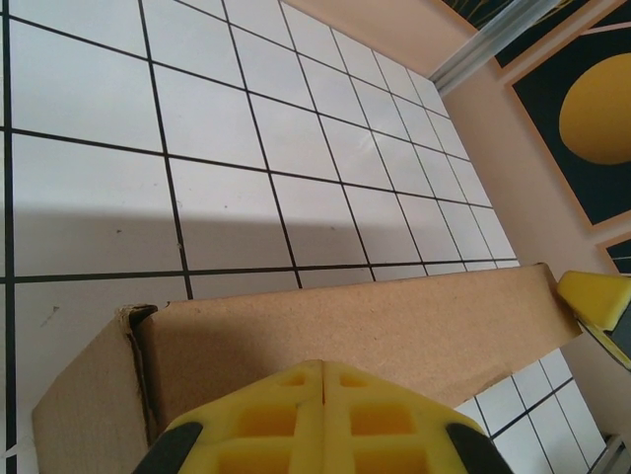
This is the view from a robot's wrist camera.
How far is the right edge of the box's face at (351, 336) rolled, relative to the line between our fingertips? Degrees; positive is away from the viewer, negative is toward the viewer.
36
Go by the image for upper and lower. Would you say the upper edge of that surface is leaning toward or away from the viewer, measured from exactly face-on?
Away from the viewer.
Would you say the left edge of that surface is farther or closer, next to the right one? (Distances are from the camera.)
Closer.
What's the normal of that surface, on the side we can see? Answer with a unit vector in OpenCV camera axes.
x=0.58, y=-0.42, z=-0.69
